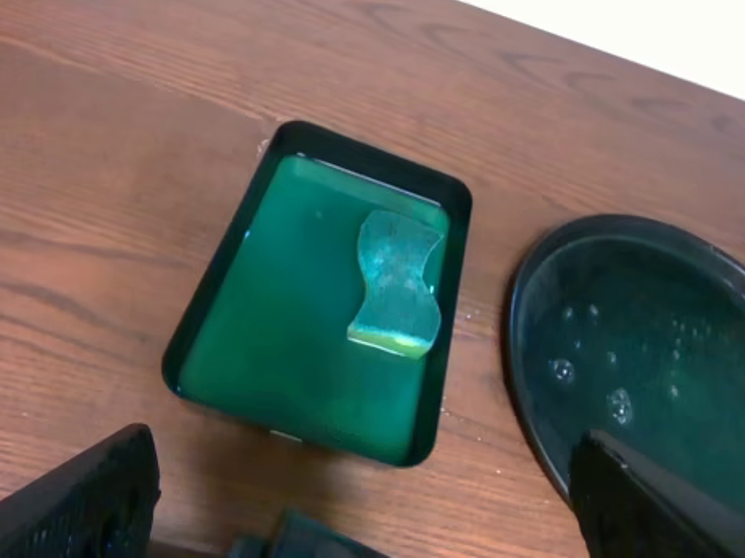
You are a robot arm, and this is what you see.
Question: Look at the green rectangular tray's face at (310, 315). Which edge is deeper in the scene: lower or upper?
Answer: Upper

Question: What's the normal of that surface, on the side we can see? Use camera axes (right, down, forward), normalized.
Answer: x=0.27, y=-0.49, z=-0.83

